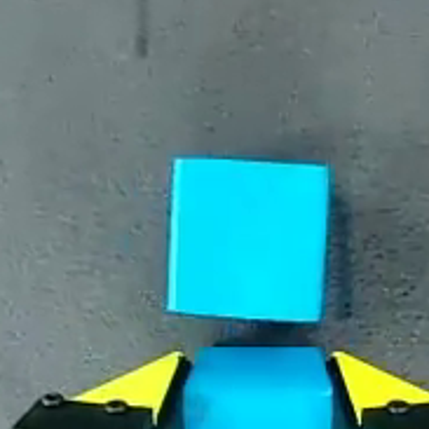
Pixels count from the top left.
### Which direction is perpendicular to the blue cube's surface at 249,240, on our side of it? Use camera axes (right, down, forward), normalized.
x=-0.12, y=0.05, z=-0.99

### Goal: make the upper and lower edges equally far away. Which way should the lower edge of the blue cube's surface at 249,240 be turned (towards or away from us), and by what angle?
Turn it 6 deg towards us.

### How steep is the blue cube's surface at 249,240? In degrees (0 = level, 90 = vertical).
1 deg.

